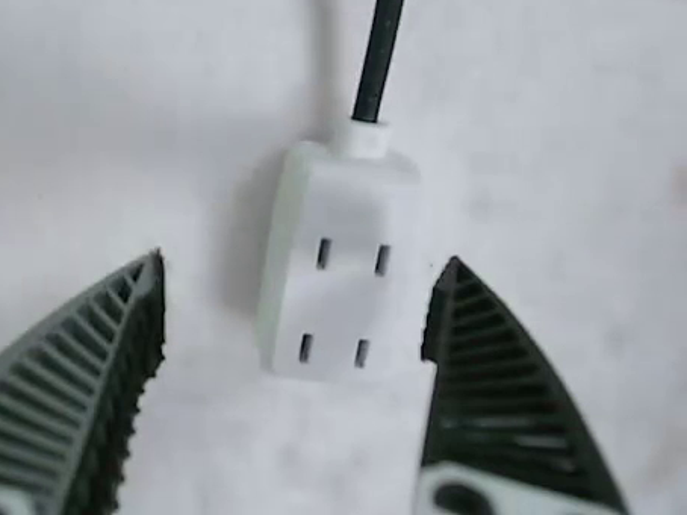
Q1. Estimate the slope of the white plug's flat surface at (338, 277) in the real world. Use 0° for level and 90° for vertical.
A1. 3°.

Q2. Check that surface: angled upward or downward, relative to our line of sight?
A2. Downward.

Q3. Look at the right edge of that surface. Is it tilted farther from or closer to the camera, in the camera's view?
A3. Farther from the camera.

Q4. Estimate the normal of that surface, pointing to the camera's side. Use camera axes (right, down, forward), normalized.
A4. x=0.15, y=0.38, z=-0.91

